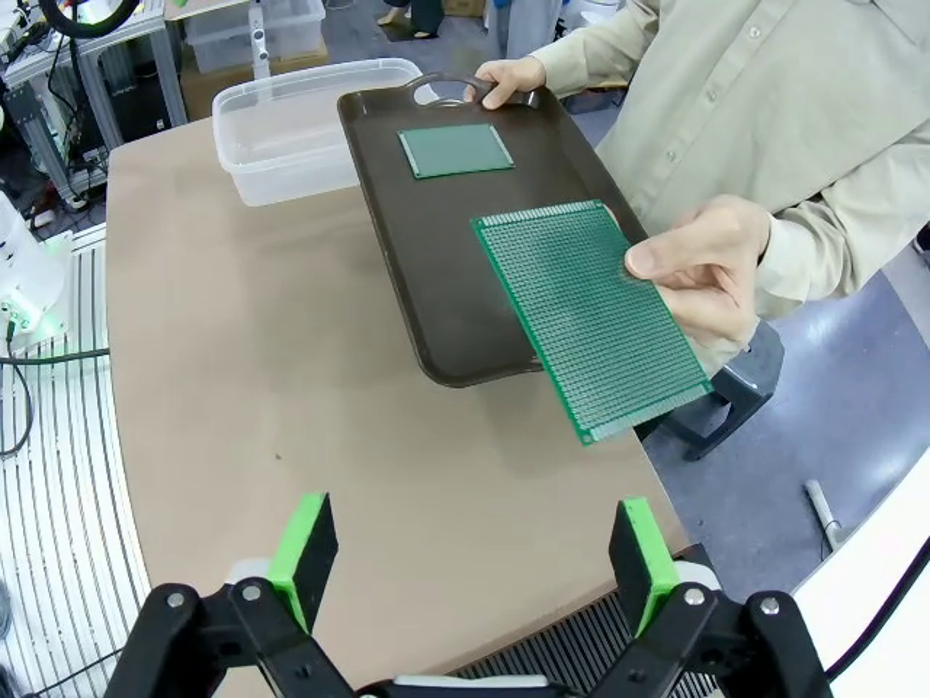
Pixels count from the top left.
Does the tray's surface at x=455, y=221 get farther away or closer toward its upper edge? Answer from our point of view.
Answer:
Farther away
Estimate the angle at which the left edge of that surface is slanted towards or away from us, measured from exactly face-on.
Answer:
Towards by 13°
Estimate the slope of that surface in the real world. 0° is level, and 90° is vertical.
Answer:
2°
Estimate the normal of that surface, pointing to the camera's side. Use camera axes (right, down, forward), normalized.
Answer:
(0.18, -0.44, -0.88)
